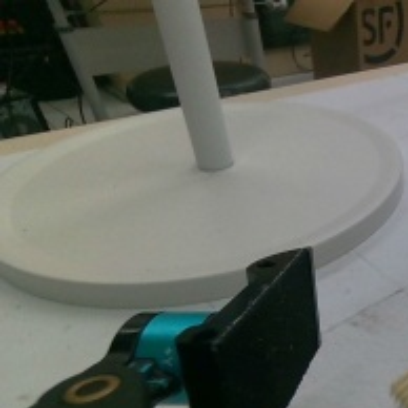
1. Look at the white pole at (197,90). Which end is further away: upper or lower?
the lower end
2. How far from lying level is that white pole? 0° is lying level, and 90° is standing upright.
87 degrees
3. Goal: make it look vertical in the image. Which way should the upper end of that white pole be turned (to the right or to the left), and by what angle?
turn it to the right by 13 degrees
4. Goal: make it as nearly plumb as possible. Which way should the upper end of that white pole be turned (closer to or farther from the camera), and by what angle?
turn it closer to the camera by 2 degrees
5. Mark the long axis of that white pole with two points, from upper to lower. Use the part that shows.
(176,0) and (215,168)
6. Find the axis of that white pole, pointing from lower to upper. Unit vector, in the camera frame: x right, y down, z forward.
(-0.19, -0.88, -0.44)
